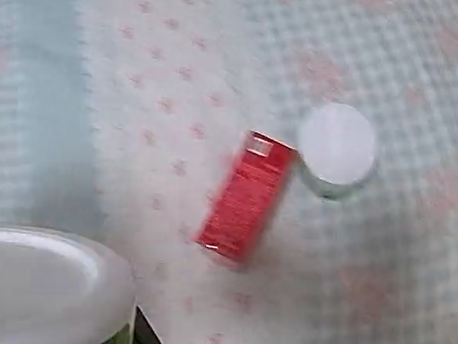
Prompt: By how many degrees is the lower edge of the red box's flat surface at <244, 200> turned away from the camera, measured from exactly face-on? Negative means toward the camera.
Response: -17

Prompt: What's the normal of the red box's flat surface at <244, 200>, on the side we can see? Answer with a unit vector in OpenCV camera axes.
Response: [0.01, -0.35, -0.94]

